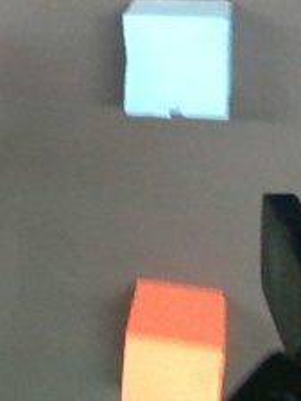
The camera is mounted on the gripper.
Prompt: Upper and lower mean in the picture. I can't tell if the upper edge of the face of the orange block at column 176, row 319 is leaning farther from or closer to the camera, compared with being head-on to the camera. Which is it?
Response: Farther

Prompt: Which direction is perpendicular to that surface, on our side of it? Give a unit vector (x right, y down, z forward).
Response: x=0.08, y=-0.89, z=-0.44

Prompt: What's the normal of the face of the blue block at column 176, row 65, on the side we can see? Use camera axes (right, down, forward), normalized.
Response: x=-0.10, y=0.42, z=-0.90

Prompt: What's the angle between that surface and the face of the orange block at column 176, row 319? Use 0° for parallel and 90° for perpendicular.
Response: 89 deg

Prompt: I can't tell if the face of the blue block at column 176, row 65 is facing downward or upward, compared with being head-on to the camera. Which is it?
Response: Down

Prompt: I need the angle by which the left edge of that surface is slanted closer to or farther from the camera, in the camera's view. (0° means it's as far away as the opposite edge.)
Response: 3 deg farther

